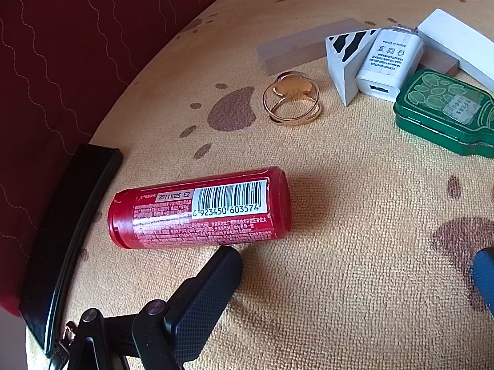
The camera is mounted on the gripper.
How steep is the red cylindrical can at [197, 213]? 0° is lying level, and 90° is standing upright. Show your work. Ends: right [290, 204]; left [107, 220]
Axis, left to right (right, down, forward): x=0.95, y=-0.11, z=-0.30
Up: x=-0.33, y=-0.54, z=-0.78
Result: 1°
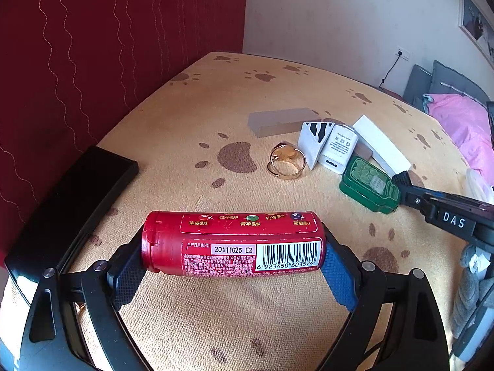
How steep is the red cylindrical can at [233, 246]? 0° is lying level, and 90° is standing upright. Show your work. Ends: right [325, 241]; left [142, 240]
Axis, left to right (right, down, forward): x=1.00, y=0.01, z=0.09
Up: x=0.12, y=-0.63, z=-0.77
Result: 2°
